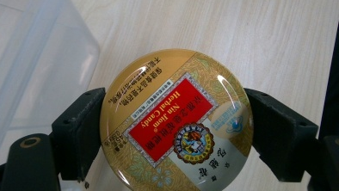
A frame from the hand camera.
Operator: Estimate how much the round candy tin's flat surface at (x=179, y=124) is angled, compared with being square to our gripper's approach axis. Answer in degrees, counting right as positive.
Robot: 0
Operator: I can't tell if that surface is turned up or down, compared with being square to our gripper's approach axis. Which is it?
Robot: Up
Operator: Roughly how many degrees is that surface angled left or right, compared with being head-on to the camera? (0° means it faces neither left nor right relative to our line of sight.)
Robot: 7° right
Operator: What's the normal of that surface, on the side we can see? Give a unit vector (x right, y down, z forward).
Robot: (0.06, -0.06, -1.00)
